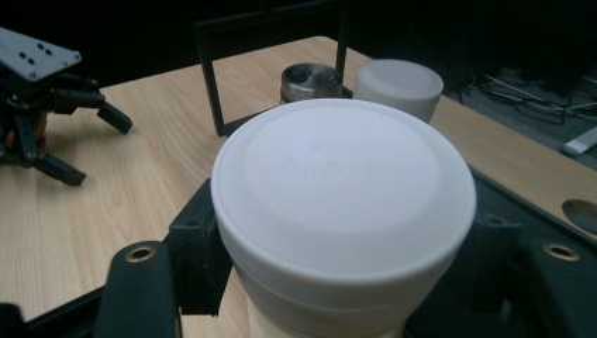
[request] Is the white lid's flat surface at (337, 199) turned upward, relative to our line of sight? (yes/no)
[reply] Yes
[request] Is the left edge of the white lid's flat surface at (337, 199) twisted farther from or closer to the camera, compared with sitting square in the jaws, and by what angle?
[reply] Farther from the camera by 1°
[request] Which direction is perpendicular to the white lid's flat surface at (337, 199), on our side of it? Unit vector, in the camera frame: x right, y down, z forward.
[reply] (-0.01, -0.69, -0.73)
